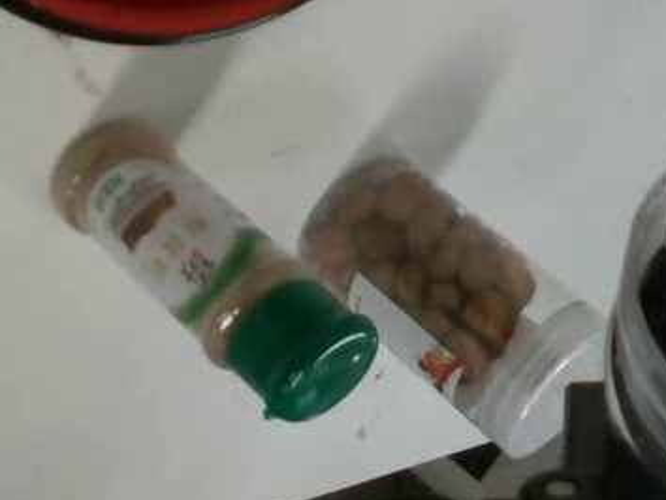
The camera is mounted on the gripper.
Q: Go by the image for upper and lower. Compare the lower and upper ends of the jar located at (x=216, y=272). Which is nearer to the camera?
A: lower
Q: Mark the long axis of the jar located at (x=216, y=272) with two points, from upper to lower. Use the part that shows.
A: (x=80, y=136) and (x=341, y=398)
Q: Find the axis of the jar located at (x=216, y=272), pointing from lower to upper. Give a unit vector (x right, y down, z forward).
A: [-0.62, -0.61, 0.49]
